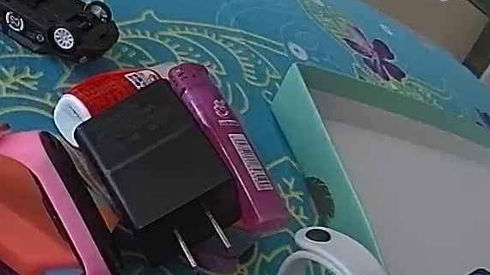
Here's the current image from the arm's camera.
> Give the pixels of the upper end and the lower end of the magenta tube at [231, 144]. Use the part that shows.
[179, 62] and [277, 230]
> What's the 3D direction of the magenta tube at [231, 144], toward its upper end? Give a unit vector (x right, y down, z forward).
[-0.47, -0.74, 0.48]
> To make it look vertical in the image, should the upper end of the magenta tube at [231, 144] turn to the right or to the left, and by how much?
Turn it 30° right.
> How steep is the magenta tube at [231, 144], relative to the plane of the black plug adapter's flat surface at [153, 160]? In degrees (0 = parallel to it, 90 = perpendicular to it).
3°.
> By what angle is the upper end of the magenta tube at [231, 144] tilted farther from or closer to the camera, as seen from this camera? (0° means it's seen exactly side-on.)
30° farther.
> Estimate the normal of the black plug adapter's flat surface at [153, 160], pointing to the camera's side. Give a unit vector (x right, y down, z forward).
[-0.07, -0.57, -0.82]
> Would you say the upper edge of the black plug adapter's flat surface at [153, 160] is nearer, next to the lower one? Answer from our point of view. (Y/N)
N
